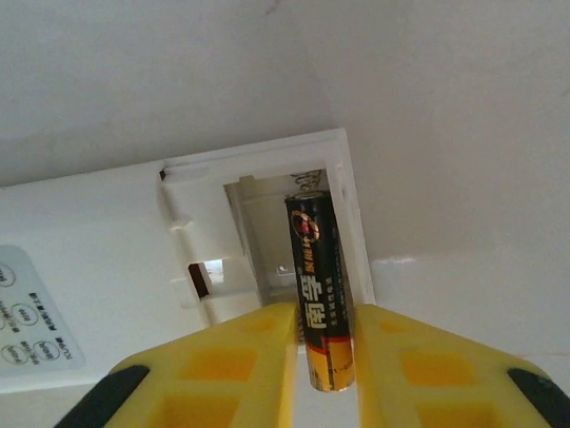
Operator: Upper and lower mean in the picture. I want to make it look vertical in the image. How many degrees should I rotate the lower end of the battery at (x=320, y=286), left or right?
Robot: Turn it left by 7 deg
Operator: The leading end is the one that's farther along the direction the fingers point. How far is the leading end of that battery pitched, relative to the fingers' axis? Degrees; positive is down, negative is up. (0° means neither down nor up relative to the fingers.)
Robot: -73
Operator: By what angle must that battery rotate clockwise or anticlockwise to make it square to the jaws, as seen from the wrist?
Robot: Turn it clockwise by 7 deg
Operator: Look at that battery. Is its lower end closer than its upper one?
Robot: Nope
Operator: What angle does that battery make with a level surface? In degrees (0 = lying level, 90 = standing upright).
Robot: 13 deg
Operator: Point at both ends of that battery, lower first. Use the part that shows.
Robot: (x=334, y=391) and (x=308, y=191)
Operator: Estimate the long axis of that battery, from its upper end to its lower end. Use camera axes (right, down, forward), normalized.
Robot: x=0.14, y=0.96, z=0.25
